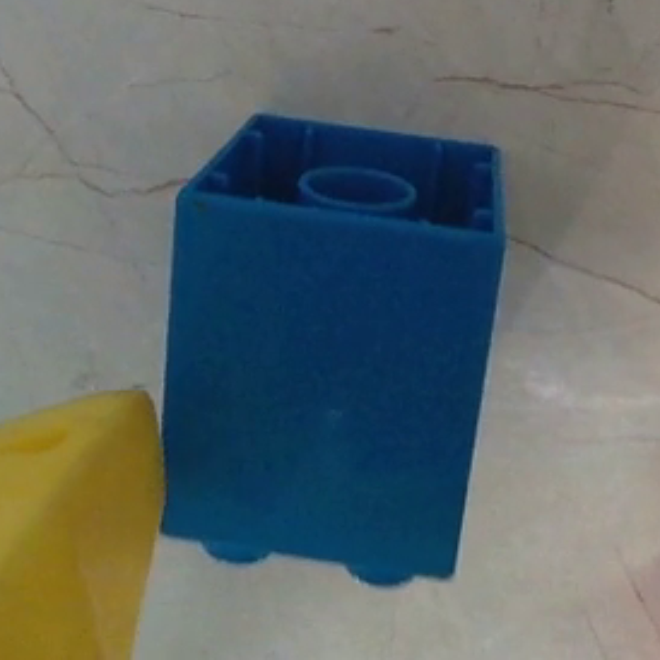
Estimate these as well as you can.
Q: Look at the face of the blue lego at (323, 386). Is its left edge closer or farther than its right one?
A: farther
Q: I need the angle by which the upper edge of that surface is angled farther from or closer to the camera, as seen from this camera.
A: closer to the camera by 28°
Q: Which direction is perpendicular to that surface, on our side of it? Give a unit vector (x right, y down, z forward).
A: x=-0.13, y=0.41, z=-0.90
